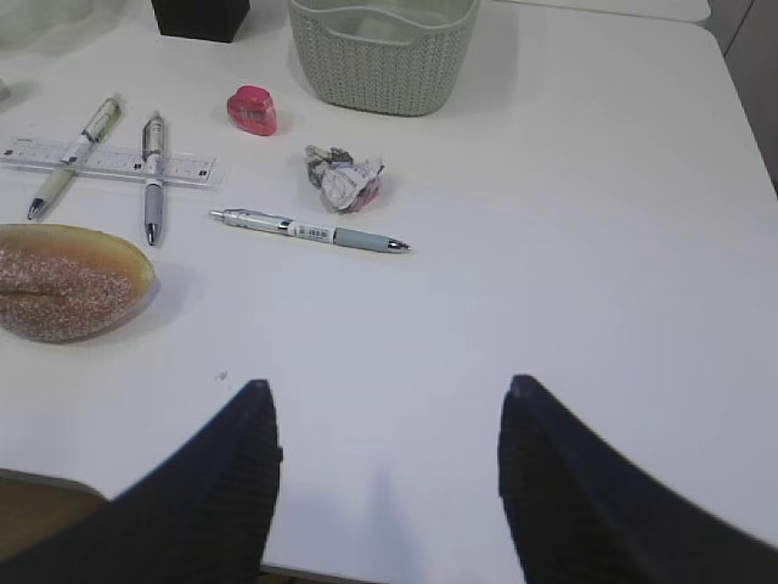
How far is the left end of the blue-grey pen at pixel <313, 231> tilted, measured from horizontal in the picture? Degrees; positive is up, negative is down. 11
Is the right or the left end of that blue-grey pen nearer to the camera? right
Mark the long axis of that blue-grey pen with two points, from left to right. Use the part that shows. <210, 212> and <410, 249>
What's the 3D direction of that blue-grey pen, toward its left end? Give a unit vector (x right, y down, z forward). [-0.98, -0.19, 0.08]
